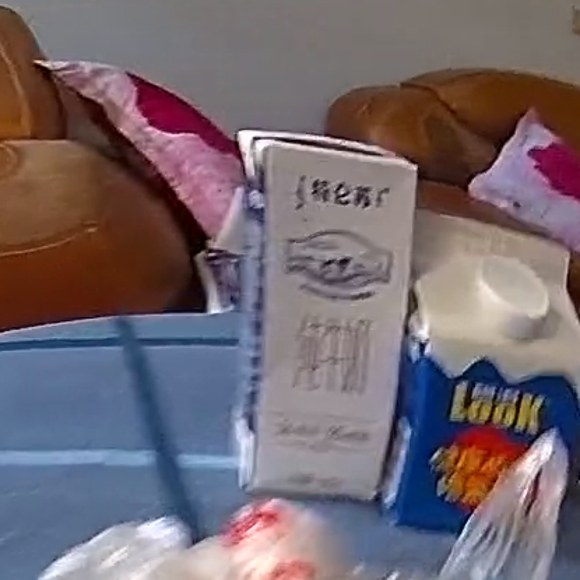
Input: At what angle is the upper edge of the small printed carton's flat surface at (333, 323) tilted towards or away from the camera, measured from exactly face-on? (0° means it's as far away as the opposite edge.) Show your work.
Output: Normal (right, down, forward): (0.19, 0.27, -0.94)
Result: towards by 18°
